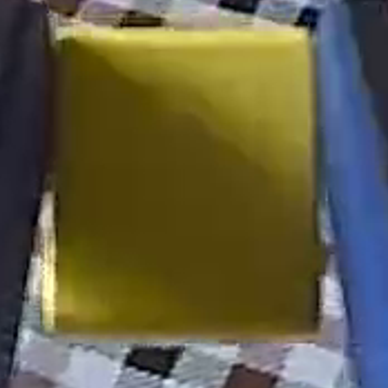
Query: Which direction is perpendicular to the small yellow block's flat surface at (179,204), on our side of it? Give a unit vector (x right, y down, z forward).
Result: (-0.03, 0.18, -0.98)
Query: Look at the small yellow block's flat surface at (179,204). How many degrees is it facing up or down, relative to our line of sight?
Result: down by 11°
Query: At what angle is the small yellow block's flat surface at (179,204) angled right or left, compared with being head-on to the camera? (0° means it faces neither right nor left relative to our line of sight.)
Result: left by 3°
